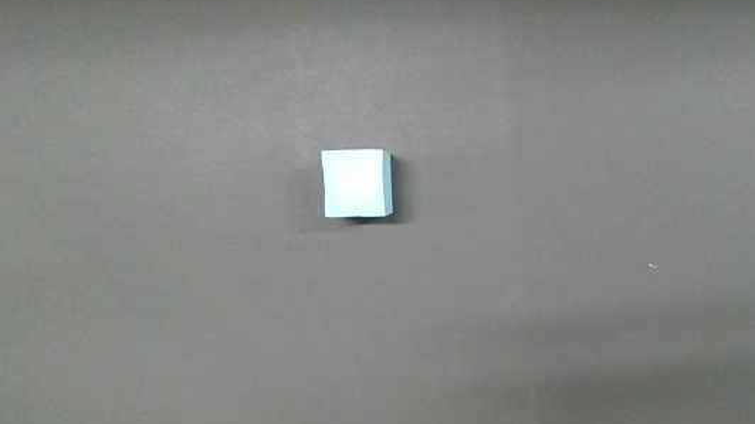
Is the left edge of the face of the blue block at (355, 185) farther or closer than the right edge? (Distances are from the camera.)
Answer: farther
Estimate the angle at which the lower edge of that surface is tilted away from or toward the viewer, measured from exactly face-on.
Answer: toward the viewer by 3 degrees
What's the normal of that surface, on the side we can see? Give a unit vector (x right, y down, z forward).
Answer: (-0.18, 0.00, -0.98)
